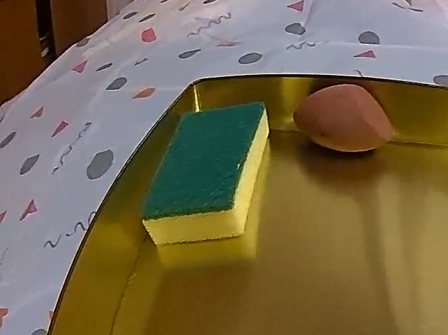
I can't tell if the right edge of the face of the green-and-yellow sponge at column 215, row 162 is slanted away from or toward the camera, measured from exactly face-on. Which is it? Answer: toward the camera
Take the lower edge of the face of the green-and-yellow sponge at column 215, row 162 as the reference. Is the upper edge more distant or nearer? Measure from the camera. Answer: more distant
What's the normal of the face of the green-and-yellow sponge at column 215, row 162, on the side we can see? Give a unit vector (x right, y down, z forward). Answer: [-0.26, -0.72, -0.64]
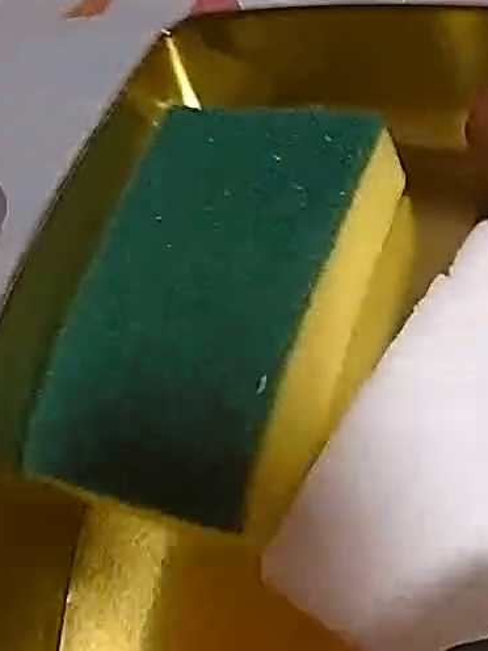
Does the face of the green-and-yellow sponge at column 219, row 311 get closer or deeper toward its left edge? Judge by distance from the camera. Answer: deeper
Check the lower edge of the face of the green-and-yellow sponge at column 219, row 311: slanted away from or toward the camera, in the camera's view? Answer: toward the camera
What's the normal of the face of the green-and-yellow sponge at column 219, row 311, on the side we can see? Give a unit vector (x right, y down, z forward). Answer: [-0.42, -0.43, -0.80]
